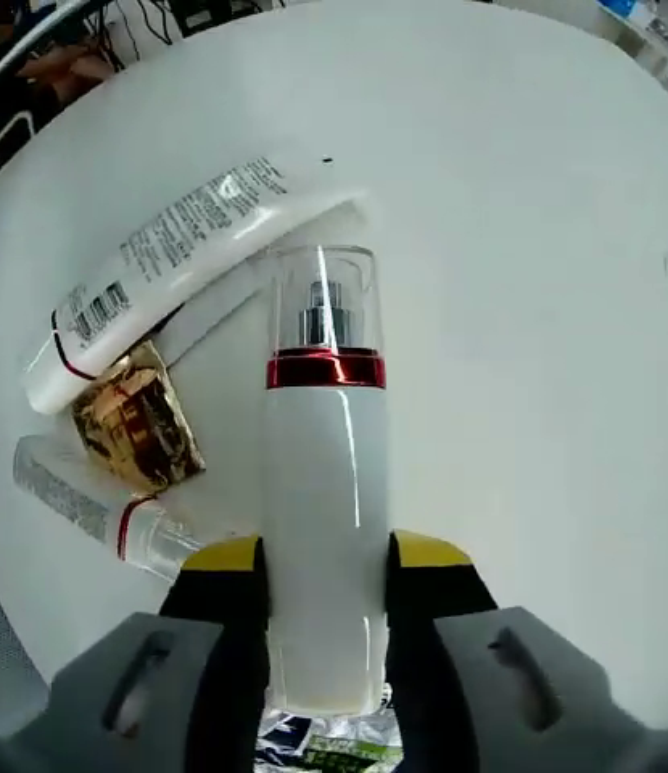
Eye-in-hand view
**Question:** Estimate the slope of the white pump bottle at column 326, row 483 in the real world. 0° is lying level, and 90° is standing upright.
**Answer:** 5 deg.

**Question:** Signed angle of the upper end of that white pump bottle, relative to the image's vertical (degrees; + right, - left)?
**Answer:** 1

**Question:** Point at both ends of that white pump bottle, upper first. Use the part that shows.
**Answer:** column 329, row 244 and column 324, row 716

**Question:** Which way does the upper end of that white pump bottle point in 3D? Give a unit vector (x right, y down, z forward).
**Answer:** (0.01, -0.98, 0.21)

